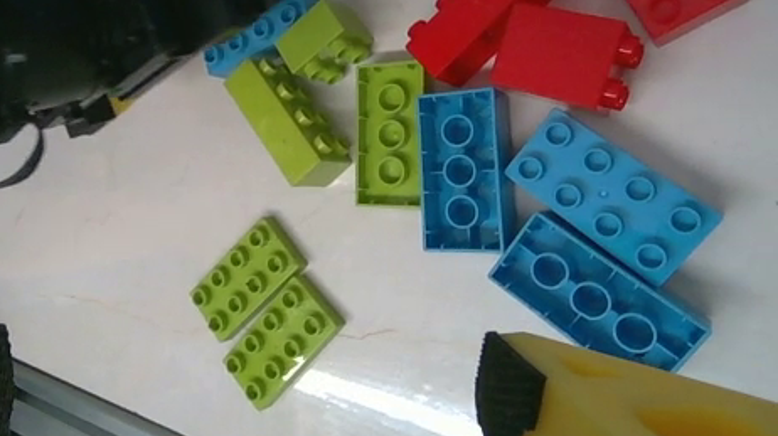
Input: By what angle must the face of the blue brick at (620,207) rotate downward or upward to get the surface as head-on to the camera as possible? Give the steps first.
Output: Normal (right, down, forward): (-0.38, 0.04, -0.92)
Result: Turn it 1° up.
